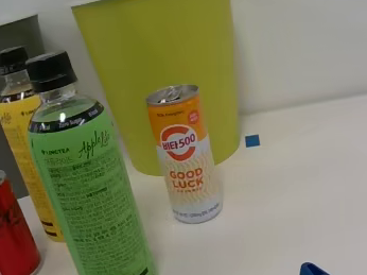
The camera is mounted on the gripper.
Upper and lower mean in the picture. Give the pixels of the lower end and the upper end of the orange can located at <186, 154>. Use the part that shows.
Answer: <201, 221> and <170, 86>
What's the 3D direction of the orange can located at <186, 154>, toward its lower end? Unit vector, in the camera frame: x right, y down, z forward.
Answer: x=0.21, y=0.90, z=0.38
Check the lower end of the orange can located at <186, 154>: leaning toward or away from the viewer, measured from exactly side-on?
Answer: away
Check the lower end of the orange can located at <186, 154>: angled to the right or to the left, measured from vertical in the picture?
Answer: right
